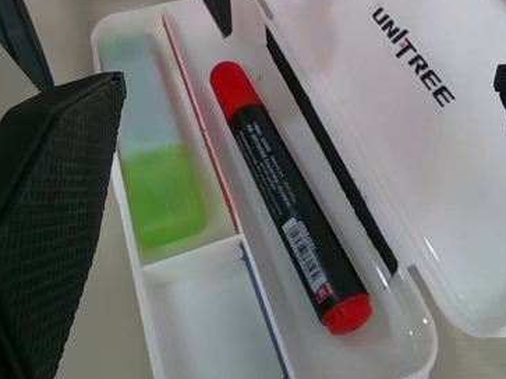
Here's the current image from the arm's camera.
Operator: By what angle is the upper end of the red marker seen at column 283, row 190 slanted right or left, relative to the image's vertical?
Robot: 27 deg left
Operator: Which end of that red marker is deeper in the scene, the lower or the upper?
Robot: The upper end
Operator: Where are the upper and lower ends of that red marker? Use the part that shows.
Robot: column 220, row 64 and column 353, row 330
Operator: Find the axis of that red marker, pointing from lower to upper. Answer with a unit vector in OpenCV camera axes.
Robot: (-0.37, -0.78, 0.50)
